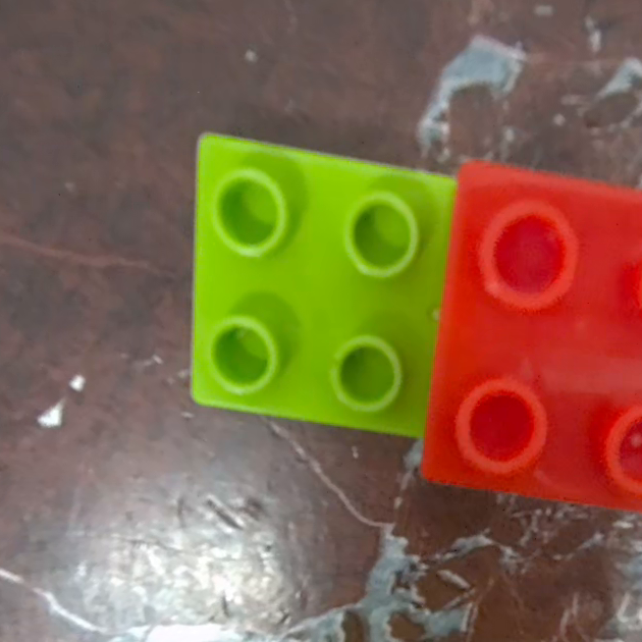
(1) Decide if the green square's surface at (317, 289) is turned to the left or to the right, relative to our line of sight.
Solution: left
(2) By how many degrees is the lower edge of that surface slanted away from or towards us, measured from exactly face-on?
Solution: away by 3°
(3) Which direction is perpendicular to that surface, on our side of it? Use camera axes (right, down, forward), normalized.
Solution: [-0.21, 0.09, -0.97]
